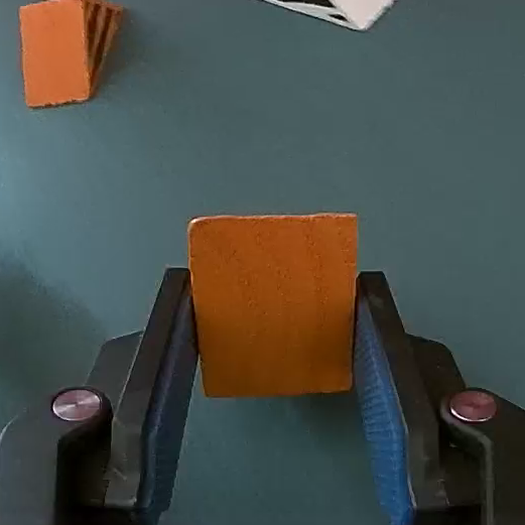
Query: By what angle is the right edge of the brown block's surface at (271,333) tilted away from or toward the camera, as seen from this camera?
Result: 2 degrees away
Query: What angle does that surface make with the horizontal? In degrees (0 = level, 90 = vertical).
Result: 54 degrees
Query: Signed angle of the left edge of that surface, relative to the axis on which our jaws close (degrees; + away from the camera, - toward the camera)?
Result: -1
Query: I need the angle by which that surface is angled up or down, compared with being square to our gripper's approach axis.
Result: 6 degrees up
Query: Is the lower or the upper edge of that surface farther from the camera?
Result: lower
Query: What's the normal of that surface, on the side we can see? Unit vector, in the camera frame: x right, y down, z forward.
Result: (0.01, 0.36, -0.93)
